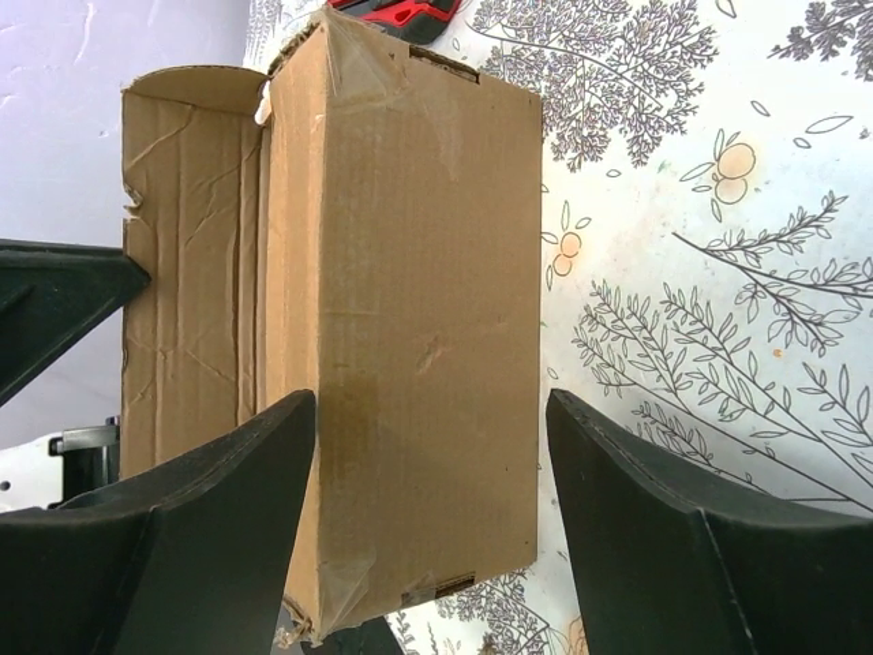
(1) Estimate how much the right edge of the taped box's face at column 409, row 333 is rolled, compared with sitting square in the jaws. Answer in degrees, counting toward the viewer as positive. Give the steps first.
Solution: Normal (right, down, forward): [0.60, 0.00, -0.80]
Line between the fingertips: [1.00, 0.00, -0.01]
Result: -37
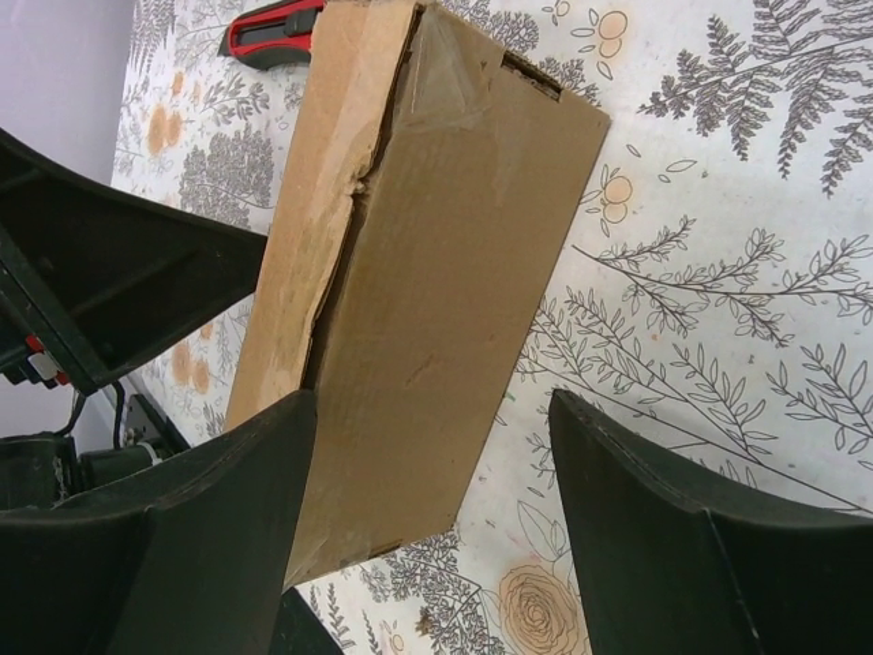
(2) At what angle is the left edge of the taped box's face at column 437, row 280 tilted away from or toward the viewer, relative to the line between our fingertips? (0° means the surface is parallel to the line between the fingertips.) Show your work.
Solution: Normal (right, down, forward): [0.66, 0.43, -0.62]
Line between the fingertips: [1.00, 0.00, -0.01]
Result: 42 degrees toward
